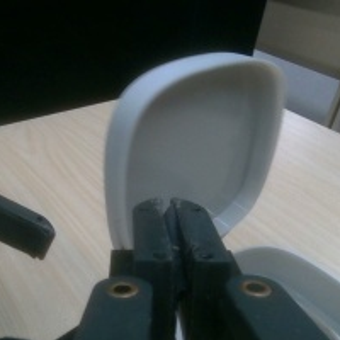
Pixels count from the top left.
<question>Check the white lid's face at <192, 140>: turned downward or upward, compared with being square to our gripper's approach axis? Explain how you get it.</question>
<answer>Normal (right, down, forward): x=0.66, y=0.47, z=-0.59
Fingers: x=-0.10, y=-0.22, z=0.97
Result: down</answer>
